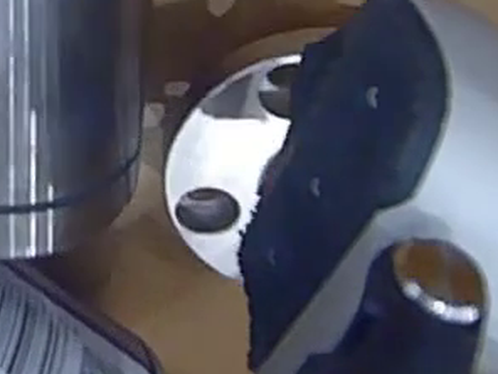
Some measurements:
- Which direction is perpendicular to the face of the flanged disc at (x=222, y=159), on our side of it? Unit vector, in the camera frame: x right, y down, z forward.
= (0.06, 0.54, -0.84)
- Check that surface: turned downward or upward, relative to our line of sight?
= downward
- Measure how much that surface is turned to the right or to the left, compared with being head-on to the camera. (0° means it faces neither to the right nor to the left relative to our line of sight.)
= 3 degrees to the right
